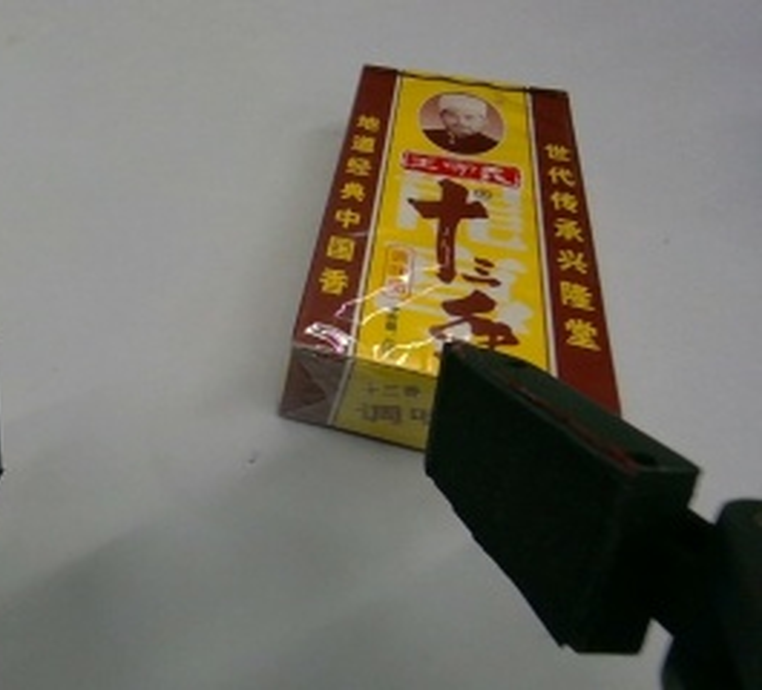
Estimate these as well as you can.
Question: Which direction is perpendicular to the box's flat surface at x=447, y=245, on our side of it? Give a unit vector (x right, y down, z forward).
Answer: [0.24, -0.64, -0.73]

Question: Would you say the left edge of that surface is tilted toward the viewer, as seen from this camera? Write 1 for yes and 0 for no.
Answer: 1

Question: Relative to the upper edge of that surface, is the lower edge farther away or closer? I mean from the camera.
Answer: Closer

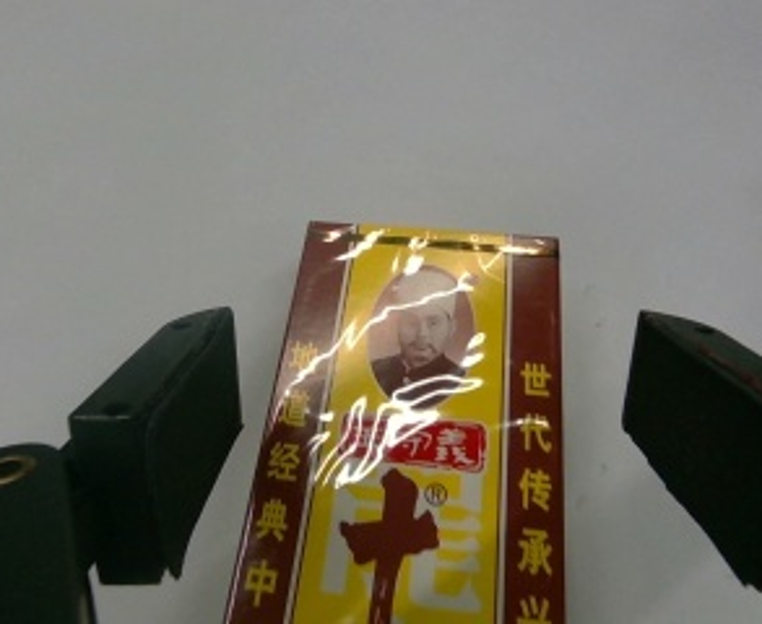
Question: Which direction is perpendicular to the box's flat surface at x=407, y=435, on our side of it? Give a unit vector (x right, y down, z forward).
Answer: [-0.05, -0.44, -0.89]

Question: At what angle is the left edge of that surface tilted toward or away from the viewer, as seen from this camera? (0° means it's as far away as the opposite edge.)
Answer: 0°

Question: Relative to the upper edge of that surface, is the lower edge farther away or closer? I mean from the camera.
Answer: Closer

